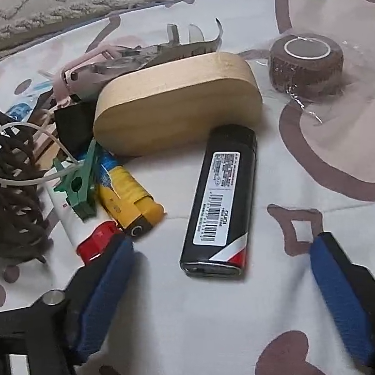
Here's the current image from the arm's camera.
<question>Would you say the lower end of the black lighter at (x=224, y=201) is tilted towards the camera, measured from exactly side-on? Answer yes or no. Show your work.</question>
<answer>Ends: lower (x=213, y=278); upper (x=234, y=124)
Axis, upper to lower (right, down, forward): [-0.19, 0.79, -0.59]
Result: yes</answer>
